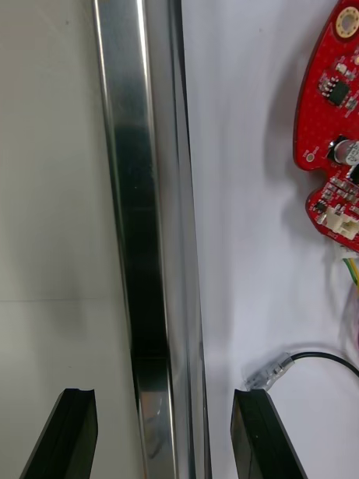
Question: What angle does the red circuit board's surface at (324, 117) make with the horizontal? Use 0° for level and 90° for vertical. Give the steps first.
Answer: Normal (right, down, forward): (0.13, 0.36, -0.92)
Up: (0.00, 0.30, -0.96)
Result: 8°

